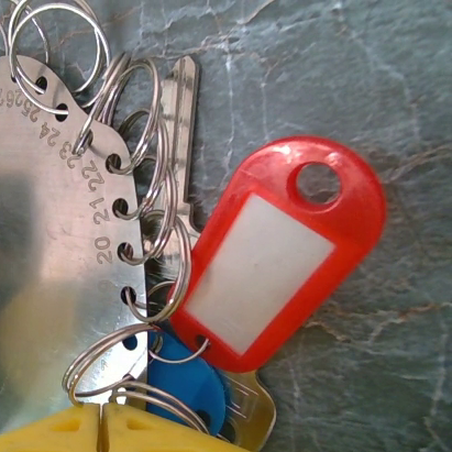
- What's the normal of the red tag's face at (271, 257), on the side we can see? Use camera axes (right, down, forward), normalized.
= [-0.44, 0.13, -0.89]
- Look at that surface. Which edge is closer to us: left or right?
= the right edge
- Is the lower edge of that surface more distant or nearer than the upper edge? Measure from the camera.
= more distant
